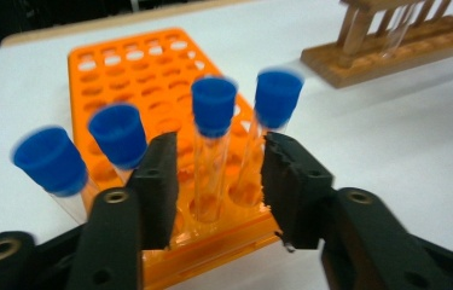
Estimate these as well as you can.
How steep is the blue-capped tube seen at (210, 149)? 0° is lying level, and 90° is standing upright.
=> 87 deg.
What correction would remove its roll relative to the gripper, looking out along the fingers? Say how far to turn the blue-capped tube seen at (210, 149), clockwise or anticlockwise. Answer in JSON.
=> {"turn": "none", "degrees": 0}
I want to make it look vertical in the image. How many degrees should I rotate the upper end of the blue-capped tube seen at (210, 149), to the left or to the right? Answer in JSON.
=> {"turn": "left", "degrees": 3}
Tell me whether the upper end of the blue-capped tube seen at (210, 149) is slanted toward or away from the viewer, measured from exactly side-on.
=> Toward.
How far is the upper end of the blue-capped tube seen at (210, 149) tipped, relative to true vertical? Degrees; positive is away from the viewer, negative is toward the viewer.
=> 0
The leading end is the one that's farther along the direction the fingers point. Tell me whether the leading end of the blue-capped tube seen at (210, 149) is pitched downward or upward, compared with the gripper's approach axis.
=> Down.
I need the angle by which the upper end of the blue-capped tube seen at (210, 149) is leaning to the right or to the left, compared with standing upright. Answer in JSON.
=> {"direction": "right", "degrees": 3}
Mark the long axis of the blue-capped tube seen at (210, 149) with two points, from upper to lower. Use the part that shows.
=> (215, 77) and (206, 222)
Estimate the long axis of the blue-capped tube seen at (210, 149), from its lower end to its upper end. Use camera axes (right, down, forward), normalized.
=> x=0.08, y=-0.68, z=-0.73
